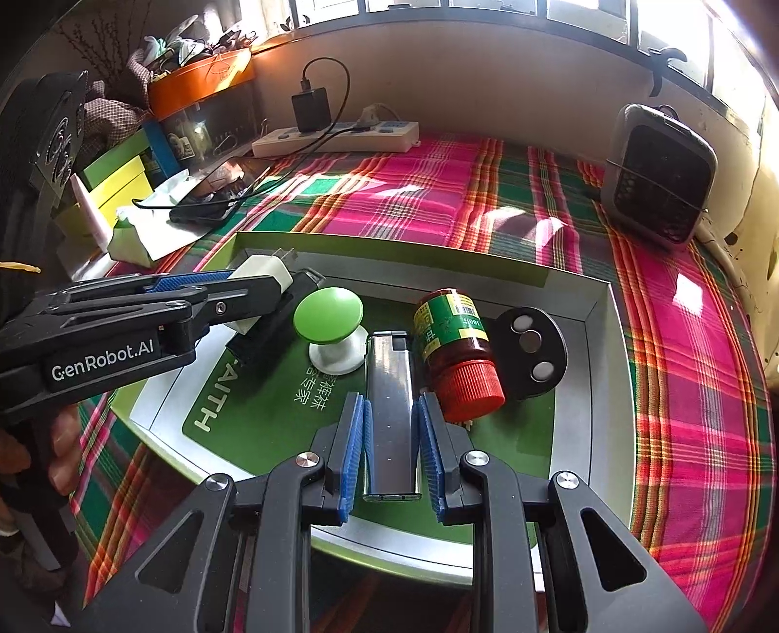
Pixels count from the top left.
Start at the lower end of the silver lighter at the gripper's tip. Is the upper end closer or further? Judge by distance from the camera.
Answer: Further.
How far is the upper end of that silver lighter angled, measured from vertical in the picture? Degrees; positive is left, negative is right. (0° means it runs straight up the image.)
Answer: 2
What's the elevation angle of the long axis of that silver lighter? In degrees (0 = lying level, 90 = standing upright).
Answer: 0°.
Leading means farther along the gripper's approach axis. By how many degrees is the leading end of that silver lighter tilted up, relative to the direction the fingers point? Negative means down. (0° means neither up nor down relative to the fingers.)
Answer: 37
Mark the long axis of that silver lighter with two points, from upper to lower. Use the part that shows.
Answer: (387, 331) and (394, 500)
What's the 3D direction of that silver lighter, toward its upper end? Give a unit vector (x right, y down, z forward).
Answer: x=-0.04, y=-0.77, z=0.64
